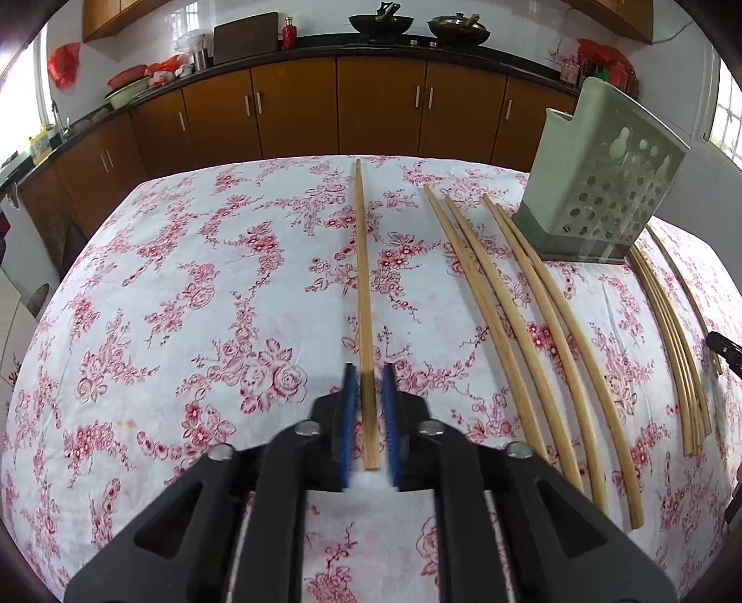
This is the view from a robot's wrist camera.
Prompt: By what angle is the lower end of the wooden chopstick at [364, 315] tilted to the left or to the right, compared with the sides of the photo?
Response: 2° right

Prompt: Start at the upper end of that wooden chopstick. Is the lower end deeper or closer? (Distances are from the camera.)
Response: closer

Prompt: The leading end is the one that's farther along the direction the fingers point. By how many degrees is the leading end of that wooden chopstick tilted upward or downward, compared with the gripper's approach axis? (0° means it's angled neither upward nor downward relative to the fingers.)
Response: 36° up

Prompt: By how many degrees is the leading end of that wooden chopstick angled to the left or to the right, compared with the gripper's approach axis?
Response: 3° left

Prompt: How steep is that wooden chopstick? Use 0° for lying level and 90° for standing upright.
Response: 1°

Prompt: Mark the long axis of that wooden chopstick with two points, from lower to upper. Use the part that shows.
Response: [371, 470] and [358, 159]

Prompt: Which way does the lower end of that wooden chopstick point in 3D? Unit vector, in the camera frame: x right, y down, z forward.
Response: [0.05, 0.78, -0.63]

